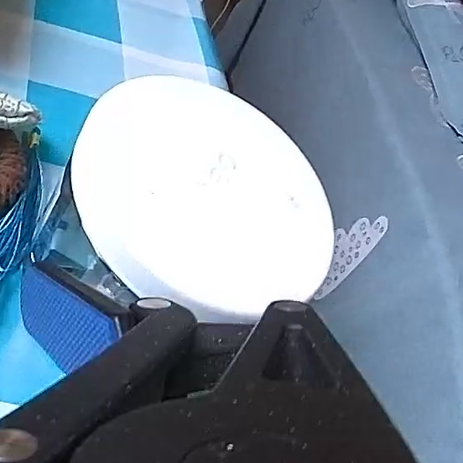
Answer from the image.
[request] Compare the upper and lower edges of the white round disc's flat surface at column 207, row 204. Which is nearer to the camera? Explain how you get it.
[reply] Normal (right, down, forward): [0.49, -0.57, -0.66]
Result: Lower.
